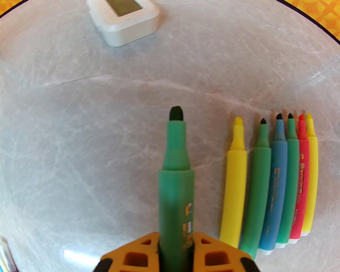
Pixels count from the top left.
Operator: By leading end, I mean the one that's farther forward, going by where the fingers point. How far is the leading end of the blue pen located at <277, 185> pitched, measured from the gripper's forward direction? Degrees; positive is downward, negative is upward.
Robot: -53
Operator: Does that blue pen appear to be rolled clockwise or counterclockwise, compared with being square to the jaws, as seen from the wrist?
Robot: clockwise
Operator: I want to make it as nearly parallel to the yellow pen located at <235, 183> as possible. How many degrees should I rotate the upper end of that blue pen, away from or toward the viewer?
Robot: turn it 3° toward the viewer
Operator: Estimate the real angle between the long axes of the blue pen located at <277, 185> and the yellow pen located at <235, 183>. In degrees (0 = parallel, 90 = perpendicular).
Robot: 4°
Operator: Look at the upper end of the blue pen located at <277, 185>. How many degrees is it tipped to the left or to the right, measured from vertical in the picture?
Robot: 6° to the right
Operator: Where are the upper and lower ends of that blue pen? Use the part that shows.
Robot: <279, 113> and <263, 254>
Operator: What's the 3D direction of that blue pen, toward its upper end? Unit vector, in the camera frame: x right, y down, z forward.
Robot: (0.14, -0.97, 0.22)
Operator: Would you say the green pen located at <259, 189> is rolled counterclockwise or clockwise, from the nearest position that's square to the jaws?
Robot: clockwise
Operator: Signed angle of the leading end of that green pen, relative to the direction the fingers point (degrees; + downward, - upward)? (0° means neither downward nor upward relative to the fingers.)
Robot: -53
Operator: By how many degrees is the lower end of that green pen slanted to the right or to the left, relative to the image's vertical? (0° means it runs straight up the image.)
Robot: 8° to the left
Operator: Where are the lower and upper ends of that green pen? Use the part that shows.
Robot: <244, 258> and <263, 118>
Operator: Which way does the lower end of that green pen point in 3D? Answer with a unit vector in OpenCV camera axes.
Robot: (-0.14, 0.97, -0.22)
